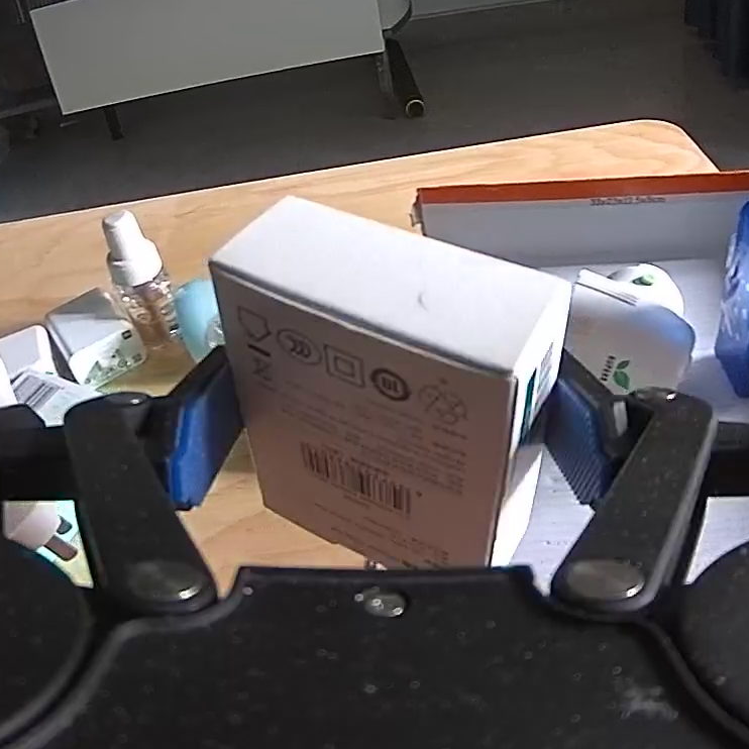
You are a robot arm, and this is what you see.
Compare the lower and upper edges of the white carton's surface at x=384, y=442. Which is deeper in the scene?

Lower.

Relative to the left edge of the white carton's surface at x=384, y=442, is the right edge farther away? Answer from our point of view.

No.

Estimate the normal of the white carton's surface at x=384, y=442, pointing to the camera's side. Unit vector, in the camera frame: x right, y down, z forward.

[-0.50, 0.62, -0.61]

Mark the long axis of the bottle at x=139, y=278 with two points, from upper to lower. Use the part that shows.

x=114, y=212 and x=166, y=343

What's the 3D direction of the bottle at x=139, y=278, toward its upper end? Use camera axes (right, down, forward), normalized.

[-0.25, -0.81, -0.53]

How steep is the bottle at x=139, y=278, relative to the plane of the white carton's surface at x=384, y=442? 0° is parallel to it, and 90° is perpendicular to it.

3 degrees.

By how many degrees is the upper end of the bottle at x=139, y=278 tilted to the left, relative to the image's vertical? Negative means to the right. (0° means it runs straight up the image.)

22

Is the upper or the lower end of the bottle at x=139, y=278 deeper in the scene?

Lower.

